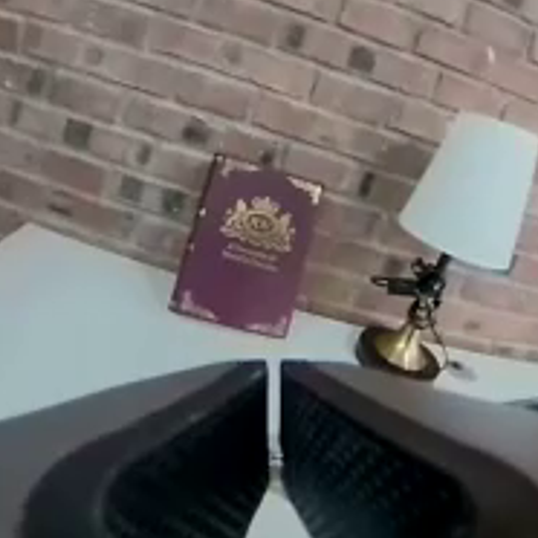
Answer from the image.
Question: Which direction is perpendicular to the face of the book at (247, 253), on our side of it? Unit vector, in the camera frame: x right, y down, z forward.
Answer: [0.20, 0.05, -0.98]

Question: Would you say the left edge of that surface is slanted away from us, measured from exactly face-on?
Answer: No.

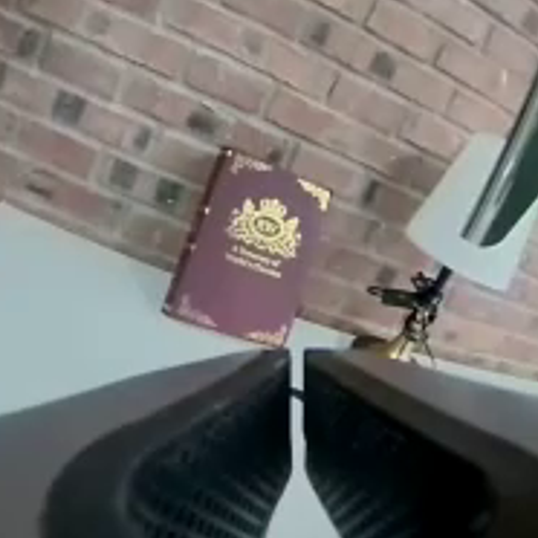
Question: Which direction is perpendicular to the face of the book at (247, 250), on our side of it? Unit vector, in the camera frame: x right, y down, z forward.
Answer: [0.32, 0.11, -0.94]

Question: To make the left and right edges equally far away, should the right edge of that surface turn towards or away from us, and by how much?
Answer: Turn it towards us by 16 deg.

